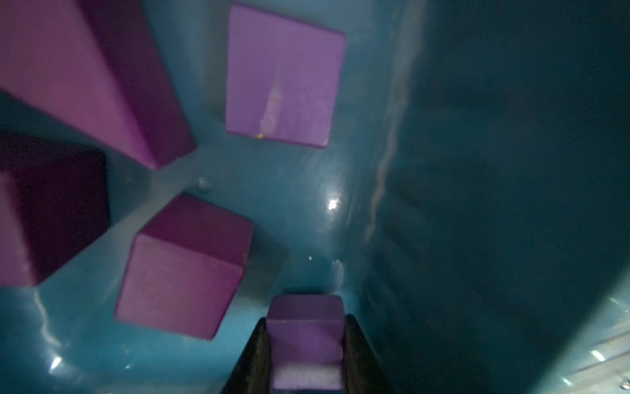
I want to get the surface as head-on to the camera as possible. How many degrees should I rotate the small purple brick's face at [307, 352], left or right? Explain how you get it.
Normal (right, down, forward): x=0.04, y=0.17, z=-0.98
Result: 0°.
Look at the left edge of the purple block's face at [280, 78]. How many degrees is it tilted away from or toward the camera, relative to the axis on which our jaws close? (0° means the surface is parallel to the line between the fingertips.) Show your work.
Normal (right, down, forward): x=0.18, y=0.38, z=-0.91
Line between the fingertips: x=1.00, y=0.00, z=0.02
Result: Toward by 9°.
